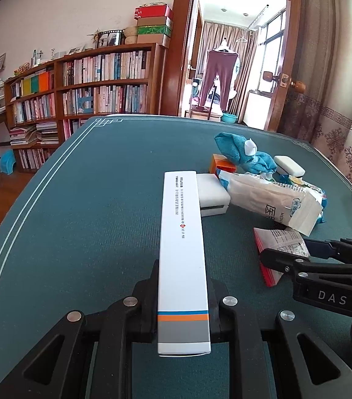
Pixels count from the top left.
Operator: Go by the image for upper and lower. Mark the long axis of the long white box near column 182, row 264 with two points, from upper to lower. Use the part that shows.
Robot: column 180, row 171 and column 185, row 356
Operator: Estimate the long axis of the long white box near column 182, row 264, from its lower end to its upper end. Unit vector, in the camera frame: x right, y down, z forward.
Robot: x=0.00, y=-0.70, z=0.71
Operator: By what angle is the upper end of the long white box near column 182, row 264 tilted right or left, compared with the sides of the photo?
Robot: left by 2°
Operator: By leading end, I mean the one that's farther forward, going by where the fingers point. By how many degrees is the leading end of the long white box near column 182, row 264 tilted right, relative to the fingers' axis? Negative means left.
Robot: -2
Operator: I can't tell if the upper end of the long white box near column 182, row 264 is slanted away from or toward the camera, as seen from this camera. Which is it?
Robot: away
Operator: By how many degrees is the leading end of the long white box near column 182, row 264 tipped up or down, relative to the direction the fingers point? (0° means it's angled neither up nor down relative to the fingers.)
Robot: up by 34°
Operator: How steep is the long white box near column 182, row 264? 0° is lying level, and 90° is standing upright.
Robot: 5°
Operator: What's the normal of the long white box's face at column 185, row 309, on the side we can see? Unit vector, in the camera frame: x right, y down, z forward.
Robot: x=-0.04, y=-0.75, z=-0.66
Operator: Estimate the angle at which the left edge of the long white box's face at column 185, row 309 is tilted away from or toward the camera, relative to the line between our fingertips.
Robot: away by 2°
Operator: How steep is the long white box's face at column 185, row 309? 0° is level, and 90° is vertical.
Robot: 8°
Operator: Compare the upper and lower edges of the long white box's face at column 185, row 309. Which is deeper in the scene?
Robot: upper
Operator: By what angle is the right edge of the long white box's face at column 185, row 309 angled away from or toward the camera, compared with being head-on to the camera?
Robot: 0°
